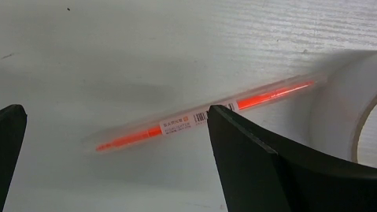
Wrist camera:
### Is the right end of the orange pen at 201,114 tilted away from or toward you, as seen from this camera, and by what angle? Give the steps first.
Ends: right 325,73; left 92,150
Axis, left to right (right, down, forward): [0.94, -0.33, -0.03]
Result: 0°

